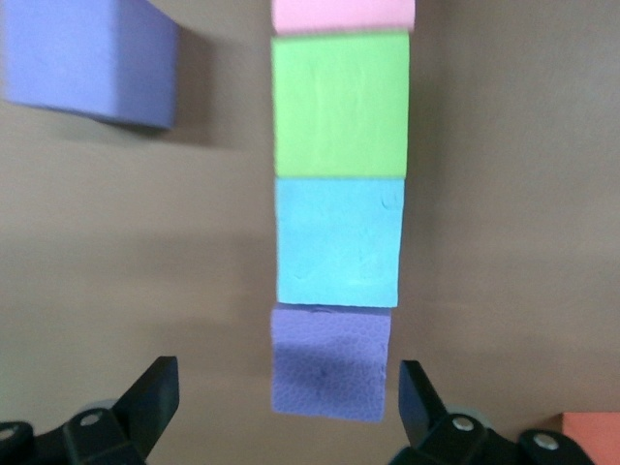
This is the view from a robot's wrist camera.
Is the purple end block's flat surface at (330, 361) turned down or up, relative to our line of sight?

down

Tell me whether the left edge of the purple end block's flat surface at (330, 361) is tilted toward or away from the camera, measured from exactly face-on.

away from the camera

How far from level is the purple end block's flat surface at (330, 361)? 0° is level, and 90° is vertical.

4 degrees

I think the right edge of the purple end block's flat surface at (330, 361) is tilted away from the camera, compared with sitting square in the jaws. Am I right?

no

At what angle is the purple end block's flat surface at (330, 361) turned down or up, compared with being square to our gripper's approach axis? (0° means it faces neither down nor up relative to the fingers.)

4 degrees down

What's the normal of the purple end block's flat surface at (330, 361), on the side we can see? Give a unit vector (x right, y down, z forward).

x=-0.19, y=0.14, z=-0.97

